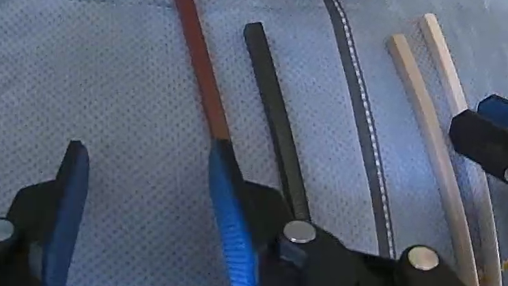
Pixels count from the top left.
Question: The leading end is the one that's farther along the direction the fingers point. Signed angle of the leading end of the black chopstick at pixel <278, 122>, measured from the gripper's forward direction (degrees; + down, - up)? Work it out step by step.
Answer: Ends: upper <251, 23>; lower <300, 222>
Axis, lower to upper (right, down, forward): [-0.22, -0.94, 0.26]
Fingers: [-0.25, -0.47, 0.85]
Result: -44

